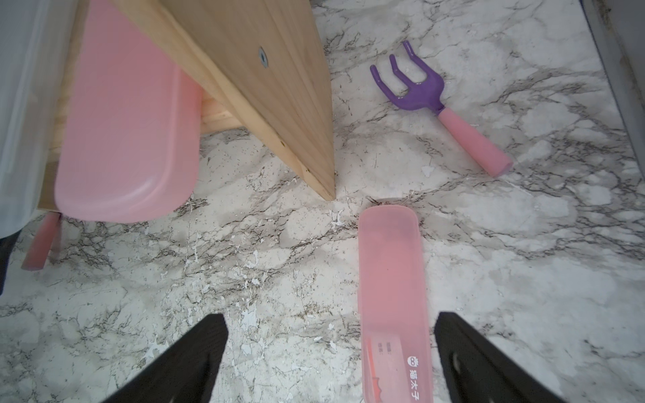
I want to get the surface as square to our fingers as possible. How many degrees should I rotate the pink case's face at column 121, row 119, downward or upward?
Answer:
Turn it down by 39°
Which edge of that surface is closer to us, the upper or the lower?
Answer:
Lower
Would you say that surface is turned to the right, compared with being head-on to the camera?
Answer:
No
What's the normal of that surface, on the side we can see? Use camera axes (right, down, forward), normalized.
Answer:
x=-0.22, y=-0.20, z=-0.96
